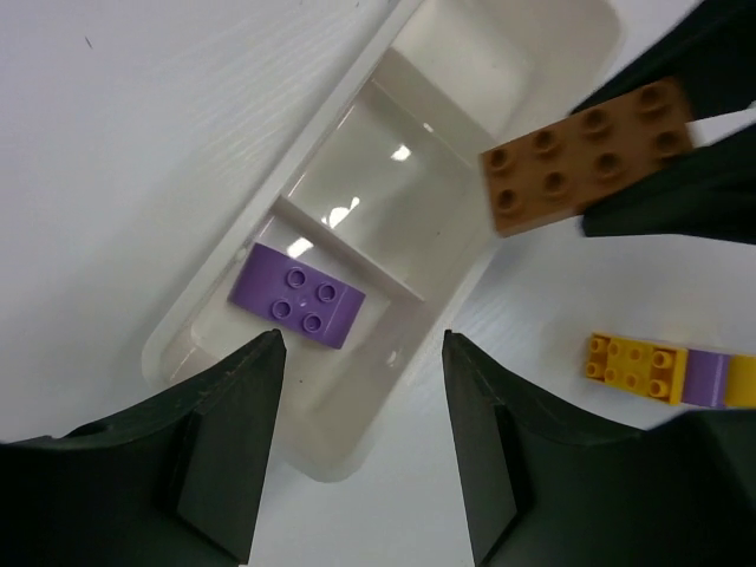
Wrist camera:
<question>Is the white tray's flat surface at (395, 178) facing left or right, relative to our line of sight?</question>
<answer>Right.</answer>
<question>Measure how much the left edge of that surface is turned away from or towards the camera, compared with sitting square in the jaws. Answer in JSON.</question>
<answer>{"direction": "towards", "degrees": 18}</answer>
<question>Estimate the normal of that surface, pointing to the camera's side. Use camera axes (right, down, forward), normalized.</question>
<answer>(0.30, 0.03, -0.95)</answer>
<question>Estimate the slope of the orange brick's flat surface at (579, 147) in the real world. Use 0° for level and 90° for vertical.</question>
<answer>51 degrees.</answer>
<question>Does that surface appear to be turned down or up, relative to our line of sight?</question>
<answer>Up.</answer>
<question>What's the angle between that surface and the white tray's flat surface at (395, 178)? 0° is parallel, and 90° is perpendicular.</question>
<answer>50 degrees.</answer>
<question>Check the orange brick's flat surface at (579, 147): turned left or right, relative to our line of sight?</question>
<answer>Left.</answer>
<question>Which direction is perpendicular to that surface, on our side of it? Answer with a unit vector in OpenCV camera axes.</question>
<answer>(-0.52, -0.14, -0.84)</answer>
